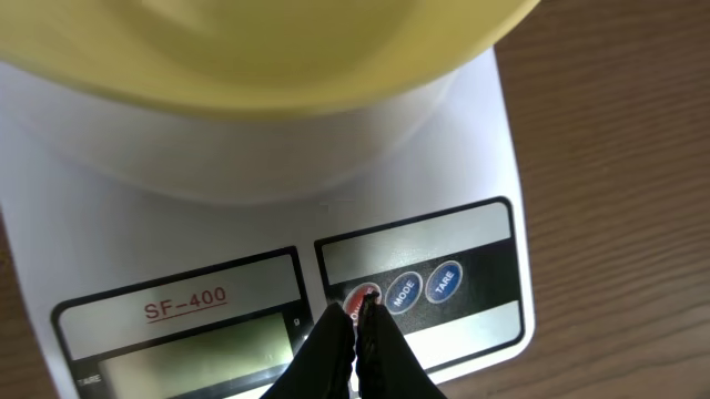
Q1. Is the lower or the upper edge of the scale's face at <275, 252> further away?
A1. the lower edge

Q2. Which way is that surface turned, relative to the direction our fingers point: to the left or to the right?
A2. right

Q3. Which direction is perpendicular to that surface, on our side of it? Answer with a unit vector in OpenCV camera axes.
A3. x=0.21, y=0.10, z=-0.97

